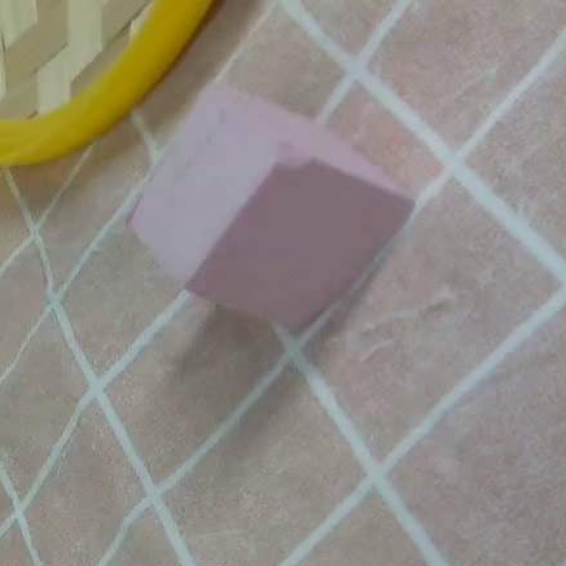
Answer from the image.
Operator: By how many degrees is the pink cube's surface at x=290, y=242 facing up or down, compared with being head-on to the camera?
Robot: 35 degrees down.
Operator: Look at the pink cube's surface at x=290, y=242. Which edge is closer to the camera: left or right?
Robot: Left.
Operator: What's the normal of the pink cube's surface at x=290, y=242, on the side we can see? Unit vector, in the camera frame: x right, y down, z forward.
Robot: [0.39, 0.55, -0.74]
